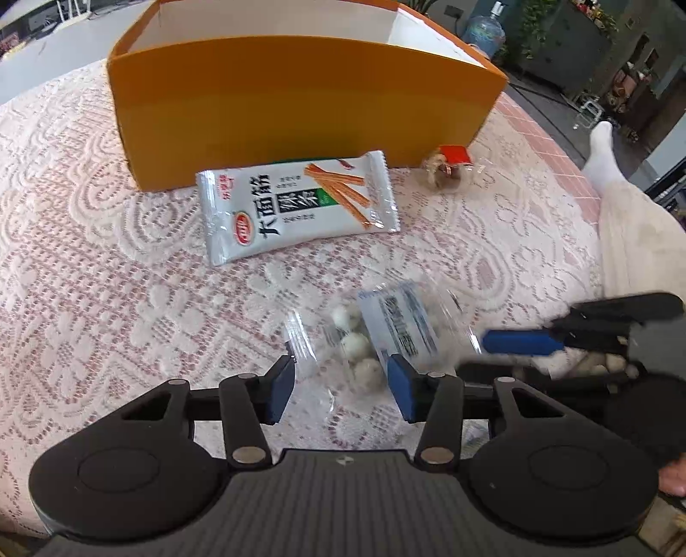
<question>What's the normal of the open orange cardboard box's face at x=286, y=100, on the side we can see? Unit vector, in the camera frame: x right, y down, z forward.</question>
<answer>x=0.31, y=0.86, z=-0.41</answer>
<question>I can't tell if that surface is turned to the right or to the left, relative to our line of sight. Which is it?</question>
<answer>To the right.</answer>
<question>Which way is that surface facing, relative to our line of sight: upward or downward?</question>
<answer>Downward.</answer>
